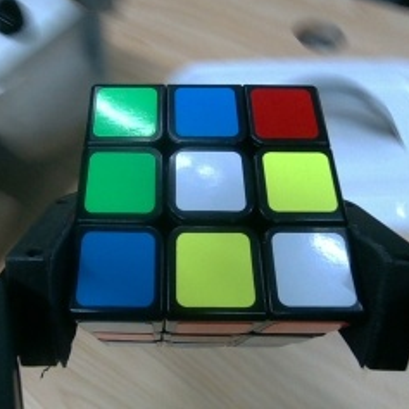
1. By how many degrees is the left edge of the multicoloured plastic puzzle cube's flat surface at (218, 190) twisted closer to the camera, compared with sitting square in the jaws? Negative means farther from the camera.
-3
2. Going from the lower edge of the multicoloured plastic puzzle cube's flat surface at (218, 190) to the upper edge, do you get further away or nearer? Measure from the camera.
Further away.
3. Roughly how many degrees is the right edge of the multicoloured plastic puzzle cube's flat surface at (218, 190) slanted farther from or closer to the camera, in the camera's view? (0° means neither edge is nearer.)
6° farther from the camera.
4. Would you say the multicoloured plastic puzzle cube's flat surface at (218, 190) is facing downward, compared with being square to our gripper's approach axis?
Nope.
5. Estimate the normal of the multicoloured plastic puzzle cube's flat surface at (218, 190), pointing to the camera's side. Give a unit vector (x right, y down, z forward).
[0.07, -0.42, -0.91]
